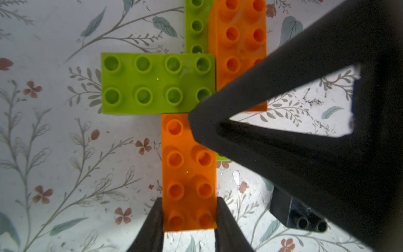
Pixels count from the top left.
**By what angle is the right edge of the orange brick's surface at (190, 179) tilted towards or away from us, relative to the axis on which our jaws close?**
4 degrees away

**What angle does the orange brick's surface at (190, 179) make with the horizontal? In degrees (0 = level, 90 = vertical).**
2 degrees

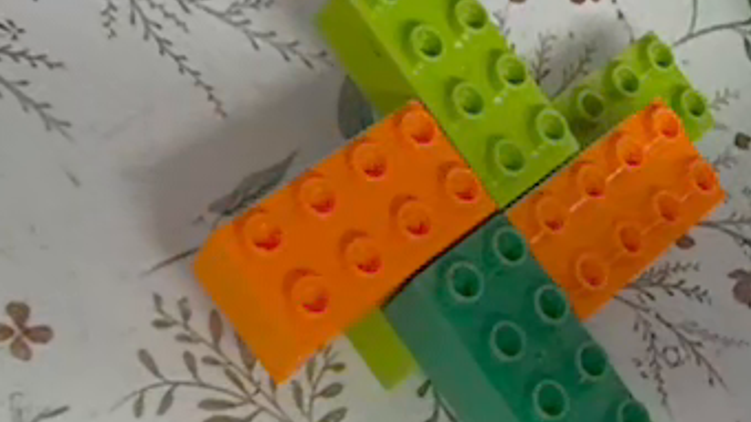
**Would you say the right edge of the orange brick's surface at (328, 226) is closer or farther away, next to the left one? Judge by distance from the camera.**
farther away

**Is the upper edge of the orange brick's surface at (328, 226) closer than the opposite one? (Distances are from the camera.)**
no

